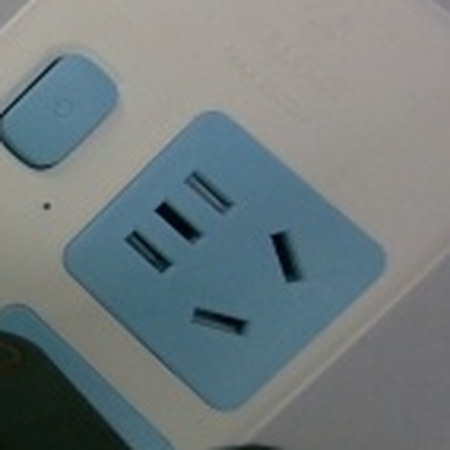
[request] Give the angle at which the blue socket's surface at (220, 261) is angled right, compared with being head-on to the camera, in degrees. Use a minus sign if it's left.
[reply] 24
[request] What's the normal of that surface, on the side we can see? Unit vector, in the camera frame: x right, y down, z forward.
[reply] (0.42, -0.04, -0.91)
